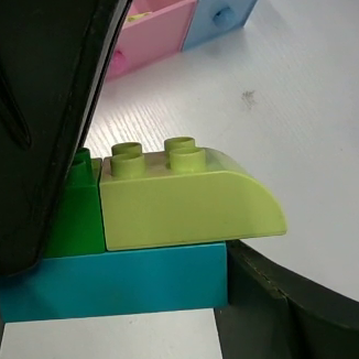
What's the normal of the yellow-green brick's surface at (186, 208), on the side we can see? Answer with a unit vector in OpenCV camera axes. (0.15, 0.20, -0.97)
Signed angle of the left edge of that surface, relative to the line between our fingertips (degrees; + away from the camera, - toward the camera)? -1
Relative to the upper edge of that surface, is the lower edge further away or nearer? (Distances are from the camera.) further away
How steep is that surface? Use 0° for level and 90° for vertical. 30 degrees
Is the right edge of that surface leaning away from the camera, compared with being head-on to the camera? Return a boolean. true
